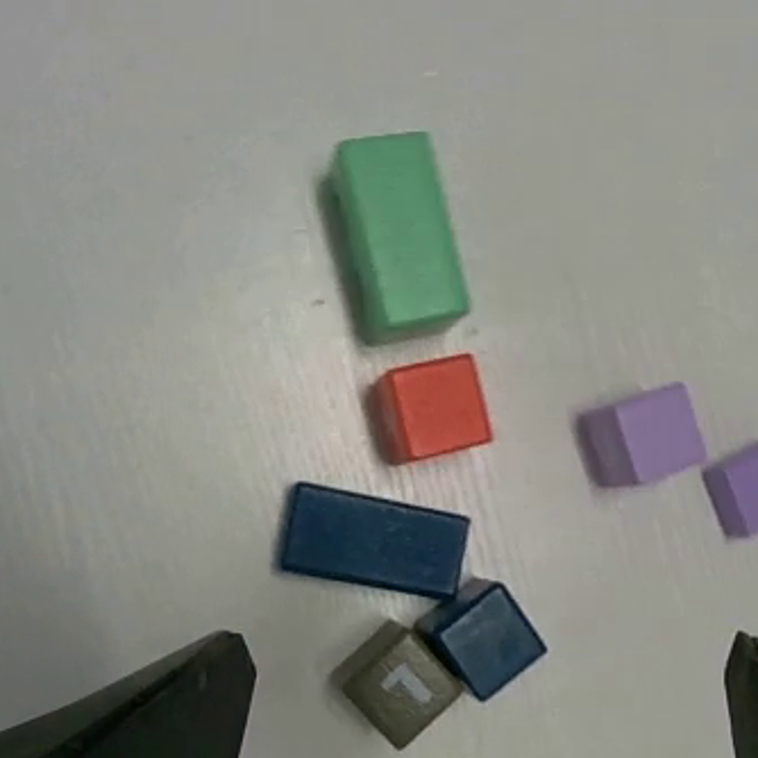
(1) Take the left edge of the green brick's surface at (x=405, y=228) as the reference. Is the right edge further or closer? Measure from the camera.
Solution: further
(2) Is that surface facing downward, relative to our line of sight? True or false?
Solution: false
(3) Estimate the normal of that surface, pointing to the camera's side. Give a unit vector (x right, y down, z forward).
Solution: x=0.17, y=-0.14, z=-0.98
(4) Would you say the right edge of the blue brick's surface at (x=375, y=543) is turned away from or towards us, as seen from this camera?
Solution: away
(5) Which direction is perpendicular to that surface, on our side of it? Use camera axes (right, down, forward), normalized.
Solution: x=0.16, y=-0.16, z=-0.97
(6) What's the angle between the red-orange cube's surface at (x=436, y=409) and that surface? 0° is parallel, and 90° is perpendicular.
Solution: 2 deg
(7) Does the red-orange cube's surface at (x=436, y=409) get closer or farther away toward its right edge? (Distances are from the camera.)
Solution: farther away
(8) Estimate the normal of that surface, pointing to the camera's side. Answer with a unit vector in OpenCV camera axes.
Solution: x=0.18, y=-0.15, z=-0.97
